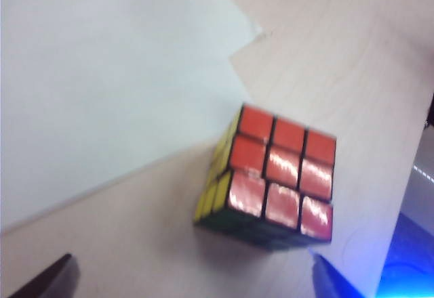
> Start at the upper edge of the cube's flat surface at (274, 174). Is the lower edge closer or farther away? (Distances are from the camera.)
Closer.
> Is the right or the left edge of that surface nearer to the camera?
Left.
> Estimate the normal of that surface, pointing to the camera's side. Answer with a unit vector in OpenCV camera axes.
x=0.28, y=-0.34, z=-0.90
